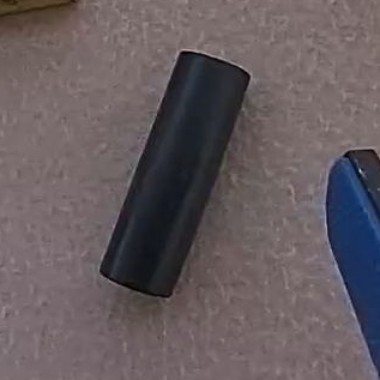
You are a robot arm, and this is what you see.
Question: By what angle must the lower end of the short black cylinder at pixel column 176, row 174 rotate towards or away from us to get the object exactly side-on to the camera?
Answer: 0°

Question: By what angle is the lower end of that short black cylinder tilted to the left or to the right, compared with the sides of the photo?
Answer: To the left by 19°

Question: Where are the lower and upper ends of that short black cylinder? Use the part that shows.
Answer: column 135, row 290 and column 216, row 57

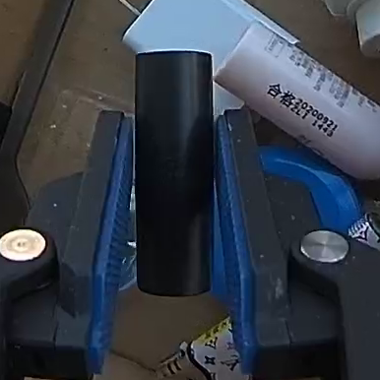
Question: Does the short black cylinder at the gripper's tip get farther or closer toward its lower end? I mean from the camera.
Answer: Farther

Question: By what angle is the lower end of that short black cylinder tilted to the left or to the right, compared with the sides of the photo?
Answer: 0°

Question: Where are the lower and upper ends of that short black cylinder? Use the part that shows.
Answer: column 173, row 295 and column 174, row 51

